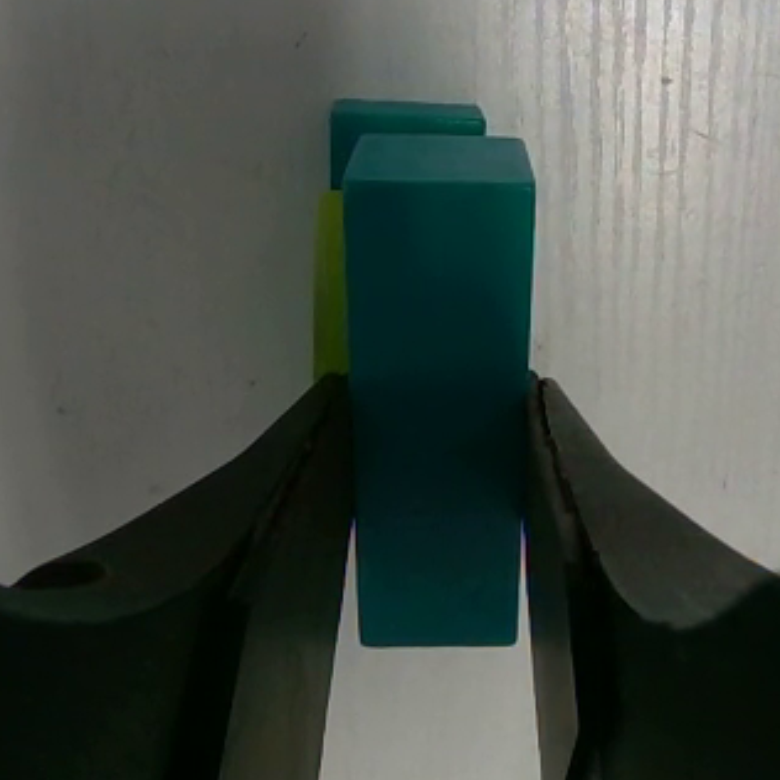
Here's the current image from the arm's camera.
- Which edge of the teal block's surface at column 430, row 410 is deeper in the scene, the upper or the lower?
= lower
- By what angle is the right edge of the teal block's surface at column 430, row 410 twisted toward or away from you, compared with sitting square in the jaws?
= away by 2°
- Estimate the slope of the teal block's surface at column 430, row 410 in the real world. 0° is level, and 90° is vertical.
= 2°
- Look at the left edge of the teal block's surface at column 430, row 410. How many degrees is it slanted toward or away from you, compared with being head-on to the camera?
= away by 1°
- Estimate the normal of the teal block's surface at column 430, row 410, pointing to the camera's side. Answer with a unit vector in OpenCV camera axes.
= (-0.06, 0.46, -0.89)
